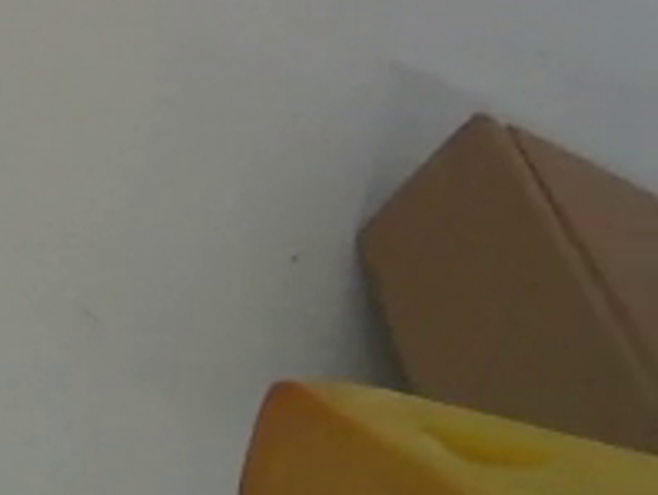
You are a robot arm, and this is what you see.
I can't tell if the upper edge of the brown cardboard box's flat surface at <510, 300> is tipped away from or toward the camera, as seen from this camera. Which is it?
away

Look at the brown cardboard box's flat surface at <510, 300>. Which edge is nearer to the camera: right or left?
right

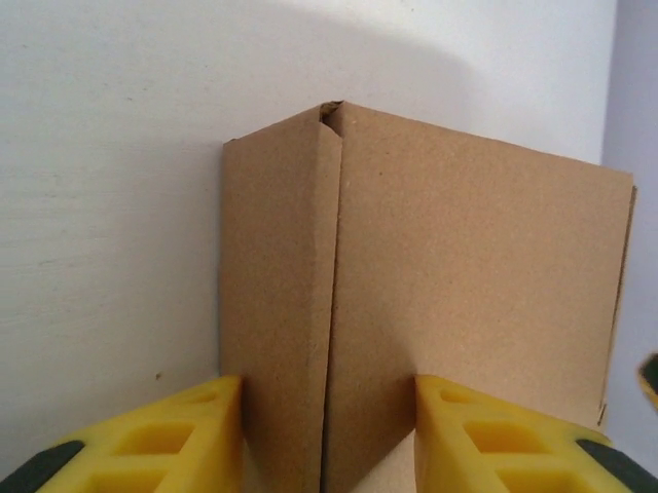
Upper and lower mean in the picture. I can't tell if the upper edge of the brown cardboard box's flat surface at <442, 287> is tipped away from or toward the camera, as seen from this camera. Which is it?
toward

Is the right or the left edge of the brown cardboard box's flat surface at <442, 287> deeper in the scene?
right

